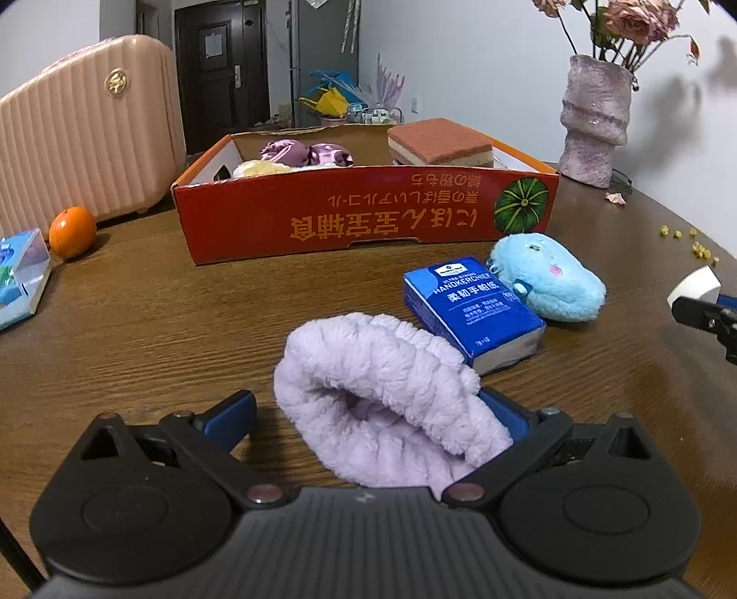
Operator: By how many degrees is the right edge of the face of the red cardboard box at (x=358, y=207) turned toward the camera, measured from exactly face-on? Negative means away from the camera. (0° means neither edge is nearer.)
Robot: -10
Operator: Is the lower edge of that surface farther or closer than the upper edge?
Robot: Farther
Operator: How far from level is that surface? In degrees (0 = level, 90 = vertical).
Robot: 87 degrees
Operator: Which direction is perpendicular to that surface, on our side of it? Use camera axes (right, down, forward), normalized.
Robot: x=0.17, y=0.65, z=-0.74
